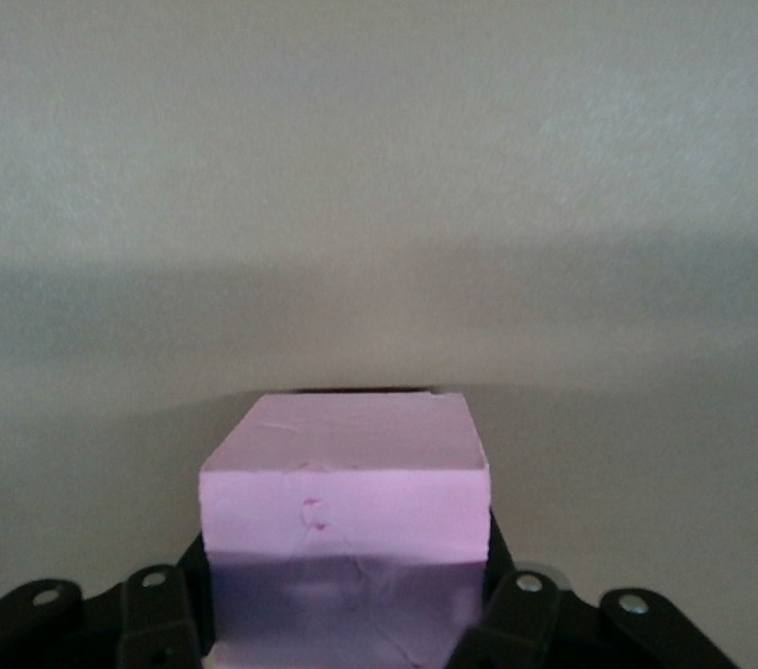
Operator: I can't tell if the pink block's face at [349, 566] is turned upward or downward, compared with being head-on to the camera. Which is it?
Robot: downward
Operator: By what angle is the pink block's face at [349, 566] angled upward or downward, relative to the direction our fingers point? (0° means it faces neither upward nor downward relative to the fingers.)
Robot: 5 deg downward
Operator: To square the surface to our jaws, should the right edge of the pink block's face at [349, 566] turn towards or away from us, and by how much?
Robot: 0 deg
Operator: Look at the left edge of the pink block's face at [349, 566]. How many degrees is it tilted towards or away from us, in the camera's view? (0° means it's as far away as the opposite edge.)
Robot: 5 deg away from us
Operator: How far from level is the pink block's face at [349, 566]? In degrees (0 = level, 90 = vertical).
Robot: 3 deg
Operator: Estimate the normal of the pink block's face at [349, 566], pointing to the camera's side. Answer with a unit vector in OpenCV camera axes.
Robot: (-0.02, 0.17, -0.98)
